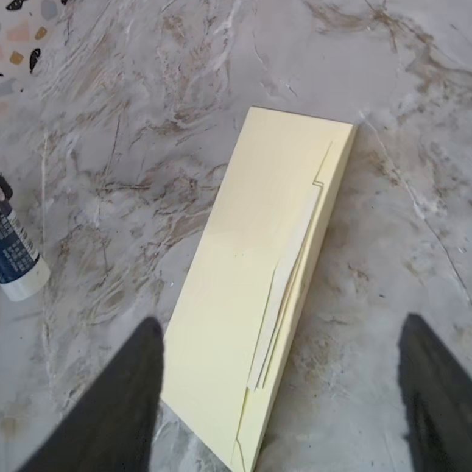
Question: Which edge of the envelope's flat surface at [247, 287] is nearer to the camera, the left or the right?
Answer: the right edge

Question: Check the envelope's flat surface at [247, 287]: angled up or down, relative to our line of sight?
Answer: up

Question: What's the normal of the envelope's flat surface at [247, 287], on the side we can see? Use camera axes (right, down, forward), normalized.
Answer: x=-0.64, y=-0.20, z=-0.74

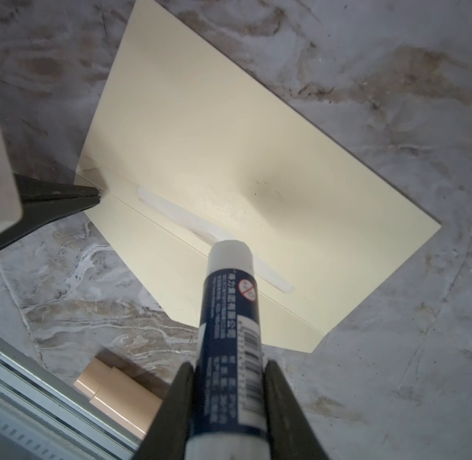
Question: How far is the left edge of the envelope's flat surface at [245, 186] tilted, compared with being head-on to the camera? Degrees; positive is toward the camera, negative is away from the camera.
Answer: -3

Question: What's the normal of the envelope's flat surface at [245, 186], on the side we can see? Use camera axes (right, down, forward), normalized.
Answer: x=-0.08, y=0.41, z=-0.91

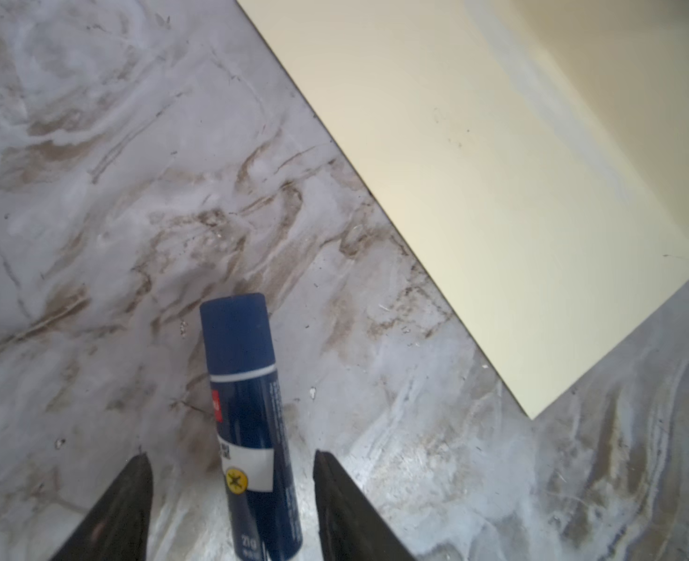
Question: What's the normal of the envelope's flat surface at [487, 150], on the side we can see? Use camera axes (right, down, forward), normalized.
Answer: x=0.37, y=-0.12, z=-0.92

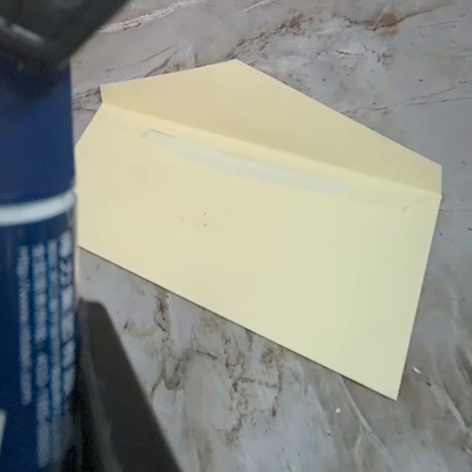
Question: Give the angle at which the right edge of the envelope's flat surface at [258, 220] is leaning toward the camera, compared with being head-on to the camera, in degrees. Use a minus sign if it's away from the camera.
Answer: 5

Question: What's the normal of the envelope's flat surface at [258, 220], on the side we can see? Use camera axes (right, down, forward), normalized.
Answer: x=-0.10, y=-0.51, z=-0.86

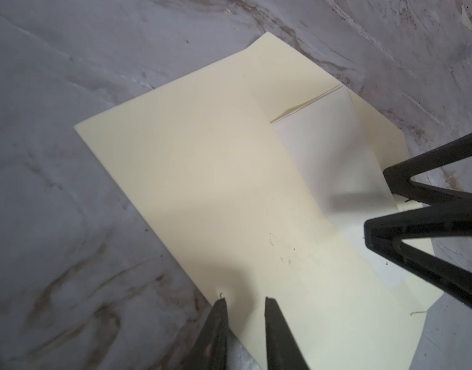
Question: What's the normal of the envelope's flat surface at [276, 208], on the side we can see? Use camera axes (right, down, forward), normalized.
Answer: x=0.32, y=-0.25, z=-0.91

